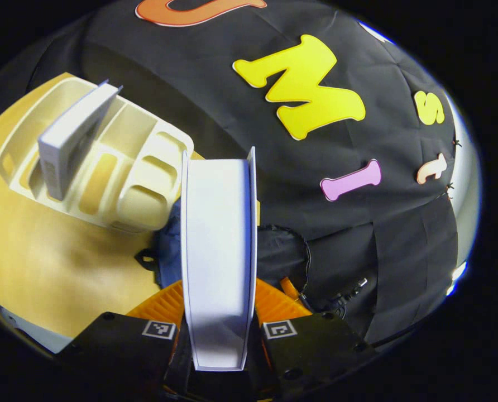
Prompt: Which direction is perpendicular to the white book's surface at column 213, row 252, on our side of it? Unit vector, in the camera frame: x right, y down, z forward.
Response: (0.17, -0.15, -0.97)

